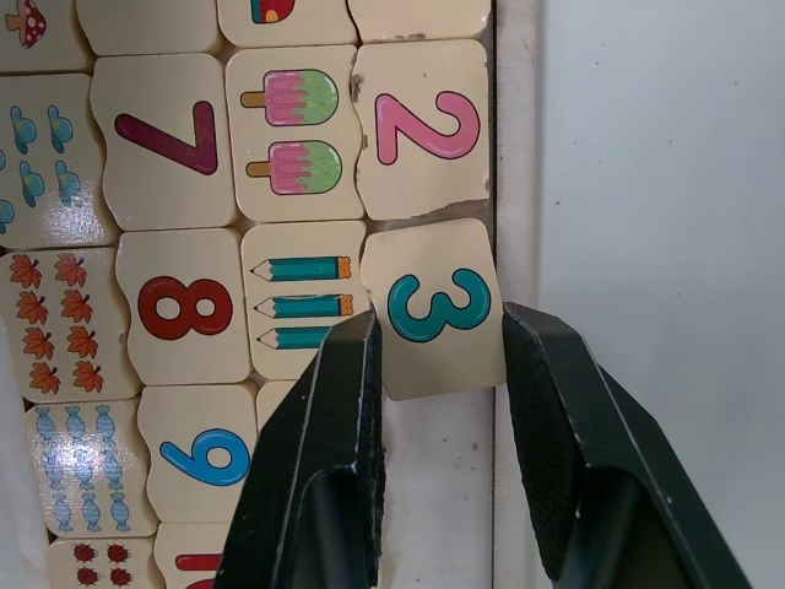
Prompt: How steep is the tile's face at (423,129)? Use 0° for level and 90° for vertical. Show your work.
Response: Normal (right, down, forward): x=-0.01, y=0.16, z=-0.99
Up: x=0.04, y=0.20, z=-0.98
Result: 4°.

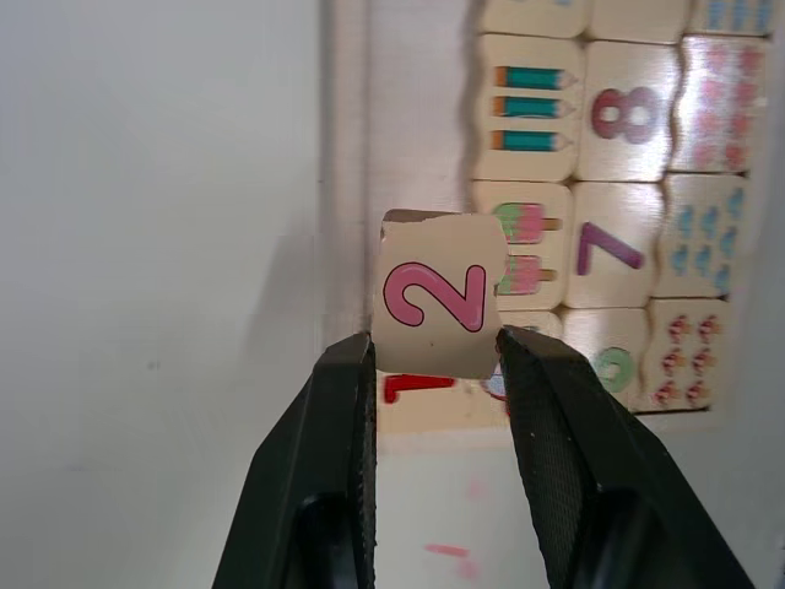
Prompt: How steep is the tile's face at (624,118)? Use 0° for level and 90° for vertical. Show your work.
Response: Normal (right, down, forward): x=0.14, y=0.21, z=-0.97
Up: x=0.13, y=0.22, z=-0.97
Result: 1°.

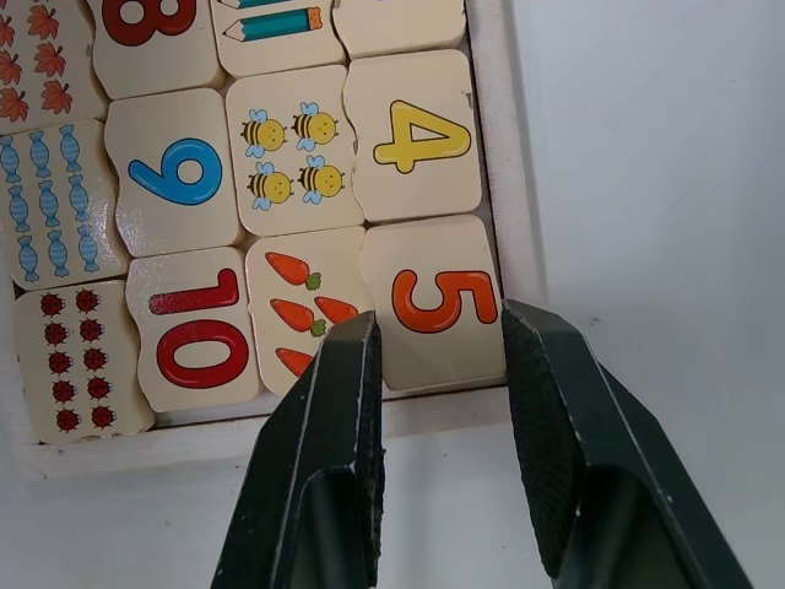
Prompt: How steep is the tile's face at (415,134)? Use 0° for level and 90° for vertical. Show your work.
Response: Normal (right, down, forward): x=-0.07, y=0.01, z=-1.00
Up: x=0.00, y=0.06, z=-1.00
Result: 5°.

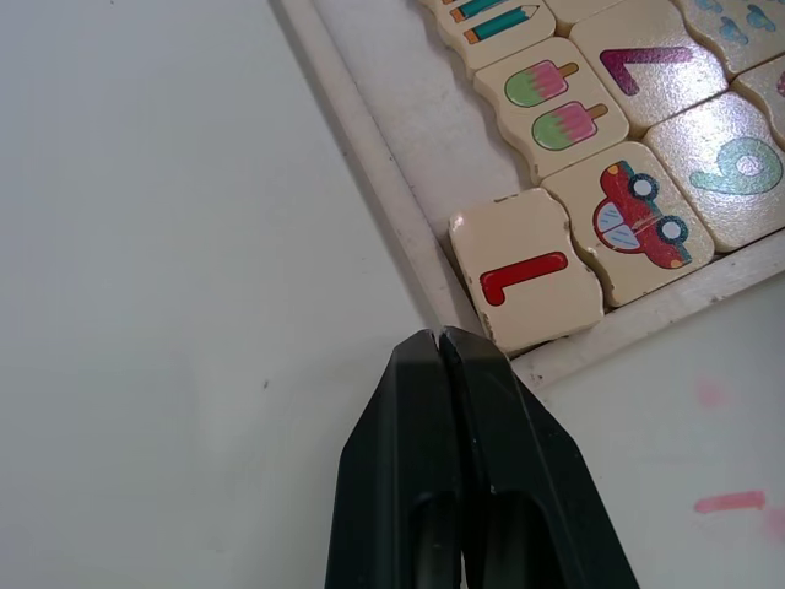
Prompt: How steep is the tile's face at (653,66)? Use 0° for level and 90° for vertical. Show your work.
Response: Normal (right, down, forward): x=-0.11, y=-0.25, z=-0.96
Up: x=-0.10, y=-0.23, z=-0.97
Result: 2°.

